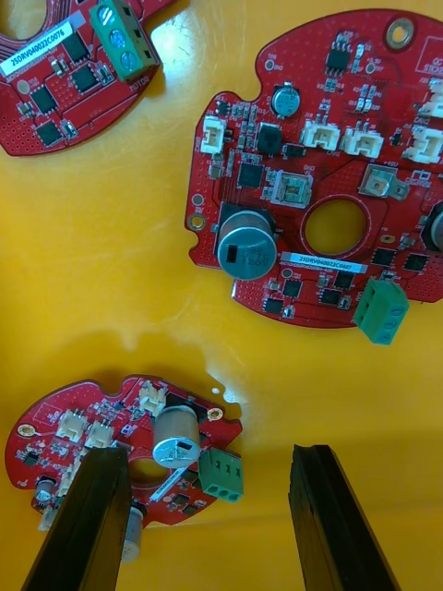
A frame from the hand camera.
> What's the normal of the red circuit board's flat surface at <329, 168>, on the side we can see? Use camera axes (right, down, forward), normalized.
[-0.04, 0.51, -0.86]
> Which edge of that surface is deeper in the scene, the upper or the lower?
The lower edge.
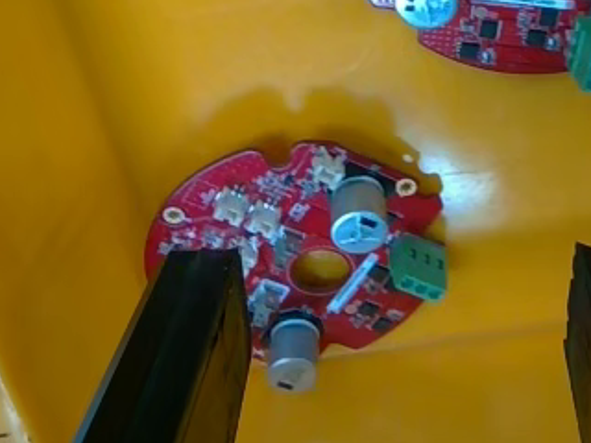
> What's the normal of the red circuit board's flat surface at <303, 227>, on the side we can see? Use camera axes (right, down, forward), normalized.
[-0.04, 0.72, -0.70]
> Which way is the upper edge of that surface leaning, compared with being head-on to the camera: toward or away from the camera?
Toward the camera.
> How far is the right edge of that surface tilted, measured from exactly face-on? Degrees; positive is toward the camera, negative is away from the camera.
3
